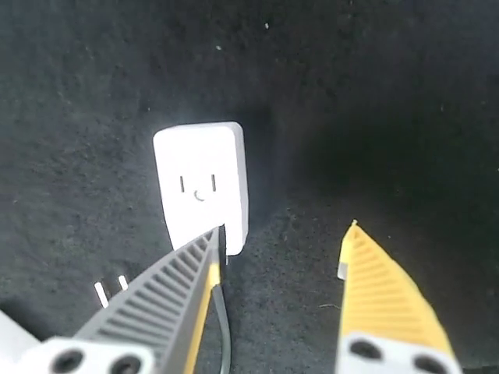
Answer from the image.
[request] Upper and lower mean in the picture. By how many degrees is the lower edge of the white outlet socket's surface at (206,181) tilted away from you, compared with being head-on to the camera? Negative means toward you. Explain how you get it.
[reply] Normal (right, down, forward): (-0.11, 0.28, -0.95)
Result: 16
